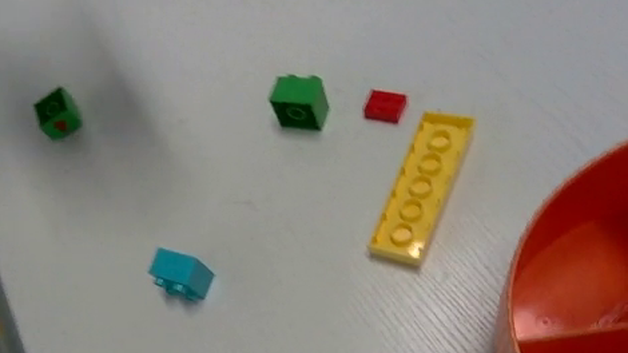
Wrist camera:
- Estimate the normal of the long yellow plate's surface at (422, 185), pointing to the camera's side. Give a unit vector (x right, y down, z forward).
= (-0.25, -0.50, -0.83)
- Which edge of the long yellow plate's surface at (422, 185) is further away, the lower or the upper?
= the upper edge
